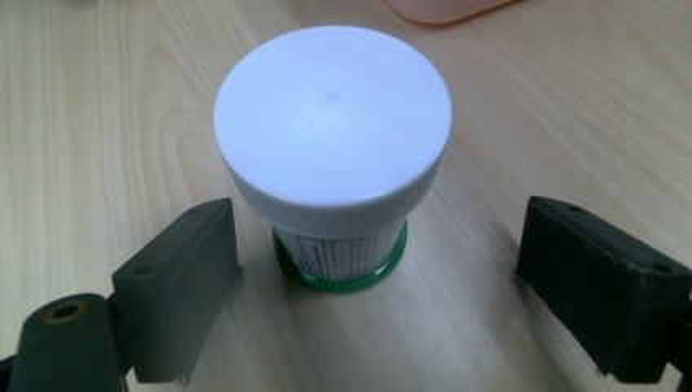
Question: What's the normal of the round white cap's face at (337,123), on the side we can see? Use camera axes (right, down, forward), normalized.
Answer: (-0.01, -0.48, -0.88)

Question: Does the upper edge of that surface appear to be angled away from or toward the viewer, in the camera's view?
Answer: away from the viewer

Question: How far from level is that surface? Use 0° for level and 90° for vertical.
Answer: 0°

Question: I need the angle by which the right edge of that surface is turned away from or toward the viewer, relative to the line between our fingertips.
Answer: 1° toward the viewer

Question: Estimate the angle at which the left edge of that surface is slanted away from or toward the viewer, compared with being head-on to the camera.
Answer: 2° away from the viewer

